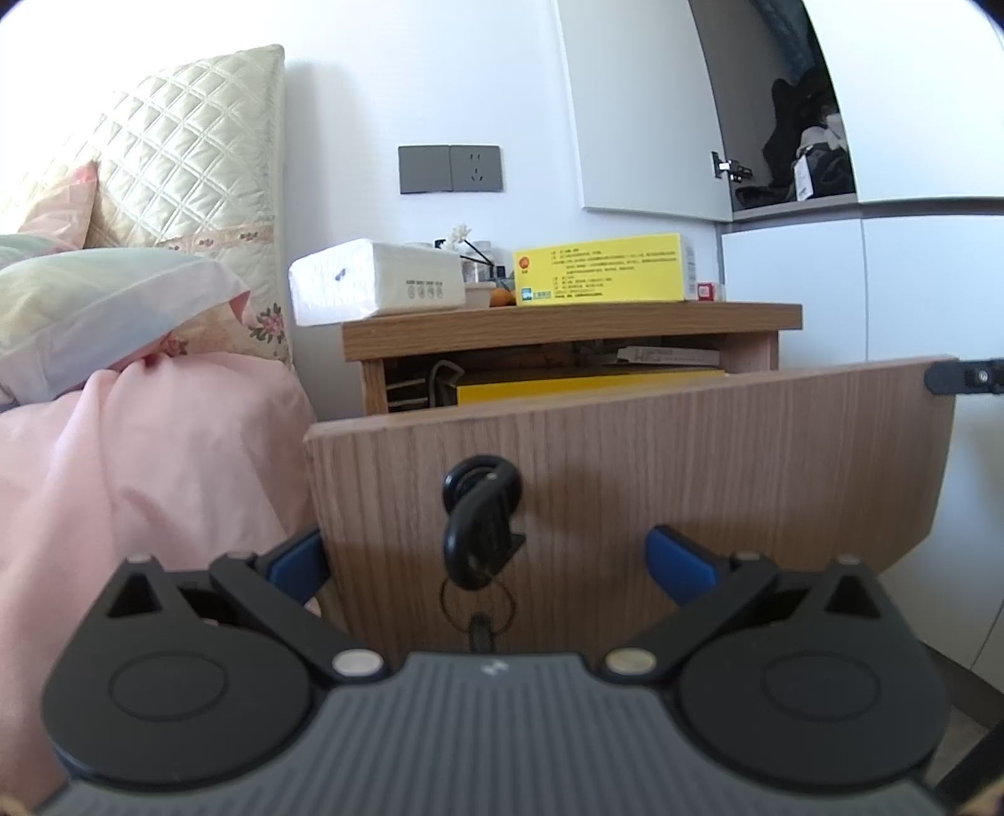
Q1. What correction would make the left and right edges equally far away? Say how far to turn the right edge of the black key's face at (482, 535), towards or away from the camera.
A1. turn it towards the camera by 56 degrees

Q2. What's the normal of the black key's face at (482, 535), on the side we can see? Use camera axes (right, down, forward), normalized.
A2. [0.85, -0.06, -0.53]

